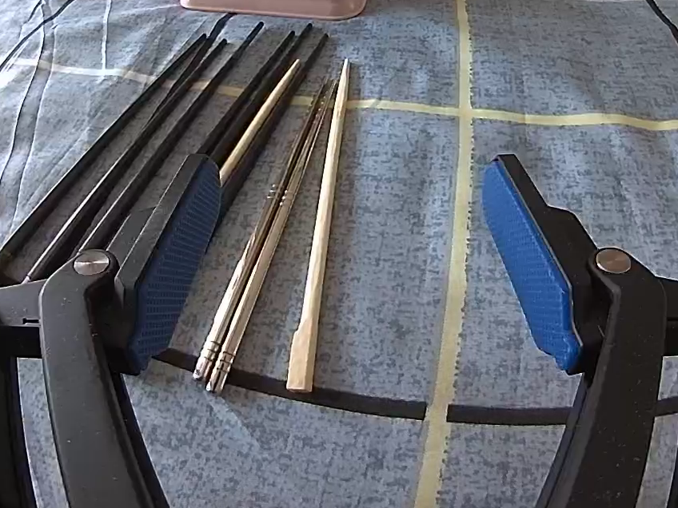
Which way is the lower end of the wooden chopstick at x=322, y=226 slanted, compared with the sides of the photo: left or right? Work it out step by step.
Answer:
Ends: lower x=298, y=391; upper x=346, y=59
Result: left
